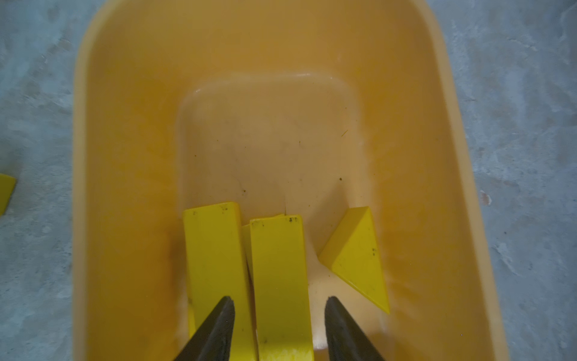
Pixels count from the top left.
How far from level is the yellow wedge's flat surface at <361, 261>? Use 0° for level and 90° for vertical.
6°.
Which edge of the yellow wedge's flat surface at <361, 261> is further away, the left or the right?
Right.
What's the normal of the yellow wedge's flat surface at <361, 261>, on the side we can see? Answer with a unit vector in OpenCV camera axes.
(0.14, -0.12, -0.98)
